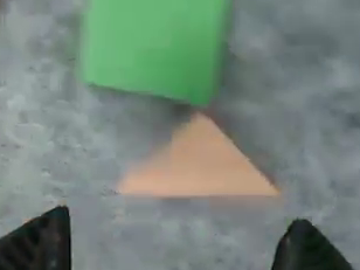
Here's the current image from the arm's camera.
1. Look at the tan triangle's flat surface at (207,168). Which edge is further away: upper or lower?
lower
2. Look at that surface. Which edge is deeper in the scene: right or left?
right
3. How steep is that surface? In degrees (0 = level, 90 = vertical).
3 deg
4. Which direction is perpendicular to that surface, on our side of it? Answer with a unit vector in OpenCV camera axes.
x=0.13, y=0.38, z=-0.91
